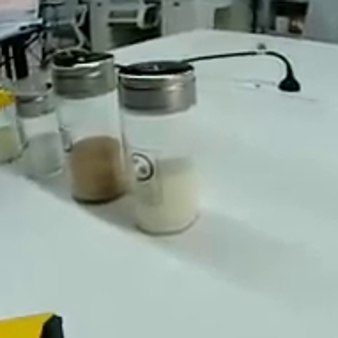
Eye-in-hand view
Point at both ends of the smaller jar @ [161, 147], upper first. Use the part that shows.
[156, 62] and [169, 233]
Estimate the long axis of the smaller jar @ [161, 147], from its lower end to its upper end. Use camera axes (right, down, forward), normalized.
[-0.07, -0.89, -0.45]
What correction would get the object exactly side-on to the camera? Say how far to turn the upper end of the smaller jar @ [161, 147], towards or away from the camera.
turn it 25 degrees away from the camera
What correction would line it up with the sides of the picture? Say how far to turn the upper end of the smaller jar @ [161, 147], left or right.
turn it 4 degrees right
